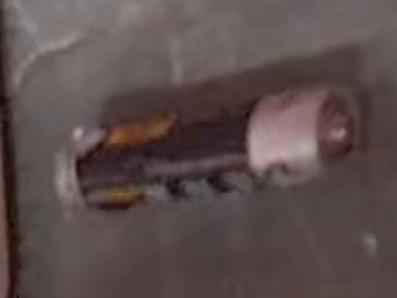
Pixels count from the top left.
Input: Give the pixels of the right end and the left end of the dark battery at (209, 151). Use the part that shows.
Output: (358, 126) and (66, 174)
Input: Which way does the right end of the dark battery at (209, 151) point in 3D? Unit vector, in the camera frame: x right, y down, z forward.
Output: x=0.77, y=-0.08, z=-0.63
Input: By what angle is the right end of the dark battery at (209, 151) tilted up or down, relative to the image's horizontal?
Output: up by 9°
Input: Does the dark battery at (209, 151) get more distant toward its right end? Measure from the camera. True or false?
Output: false
